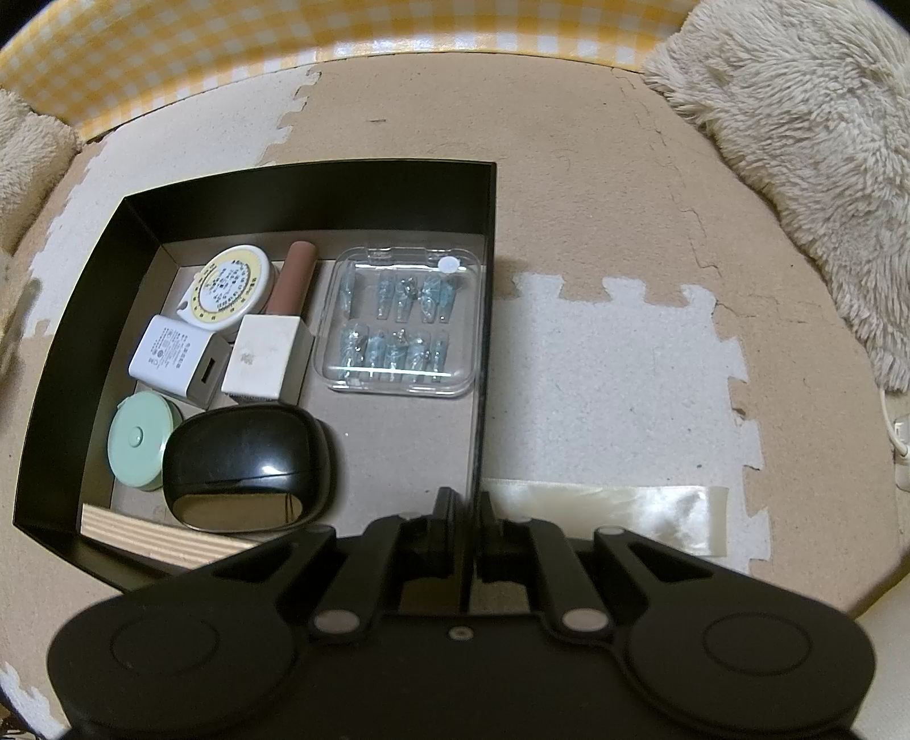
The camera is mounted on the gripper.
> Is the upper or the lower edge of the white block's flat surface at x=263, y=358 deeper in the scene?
Upper
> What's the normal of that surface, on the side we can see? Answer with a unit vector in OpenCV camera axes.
(0.00, -0.38, -0.92)
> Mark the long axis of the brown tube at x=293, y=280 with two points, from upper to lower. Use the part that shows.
x=307, y=242 and x=281, y=318
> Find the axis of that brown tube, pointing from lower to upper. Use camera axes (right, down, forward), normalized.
(0.12, -0.93, 0.36)
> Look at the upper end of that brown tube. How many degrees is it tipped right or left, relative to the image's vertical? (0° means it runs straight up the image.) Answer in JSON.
{"direction": "right", "degrees": 19}
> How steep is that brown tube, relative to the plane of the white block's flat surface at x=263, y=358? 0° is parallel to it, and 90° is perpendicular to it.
1 degree
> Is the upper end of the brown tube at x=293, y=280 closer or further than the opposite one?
Further
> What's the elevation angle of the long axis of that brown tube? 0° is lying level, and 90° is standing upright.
2 degrees
